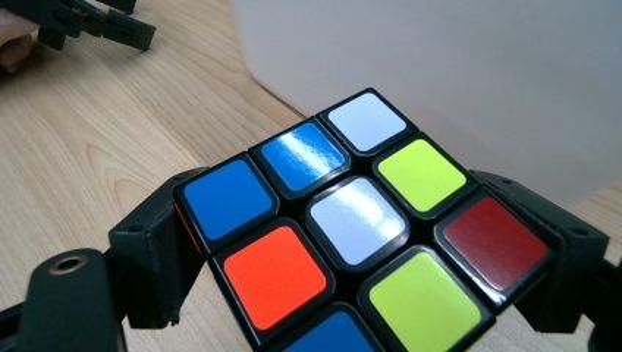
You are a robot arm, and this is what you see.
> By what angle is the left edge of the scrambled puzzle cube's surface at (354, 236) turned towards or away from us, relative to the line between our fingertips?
Away from us by 2°.
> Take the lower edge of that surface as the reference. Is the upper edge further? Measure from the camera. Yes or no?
Yes.
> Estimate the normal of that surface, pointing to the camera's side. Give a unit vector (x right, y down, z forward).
(-0.02, -0.52, -0.85)
